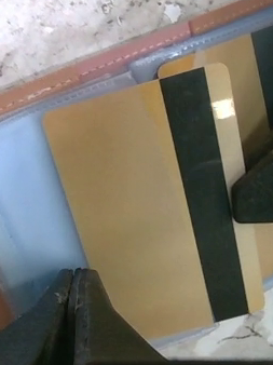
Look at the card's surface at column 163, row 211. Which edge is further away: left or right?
Right
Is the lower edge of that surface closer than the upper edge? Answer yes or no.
No
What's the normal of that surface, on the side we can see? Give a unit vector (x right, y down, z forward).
(0.14, 0.25, -0.96)
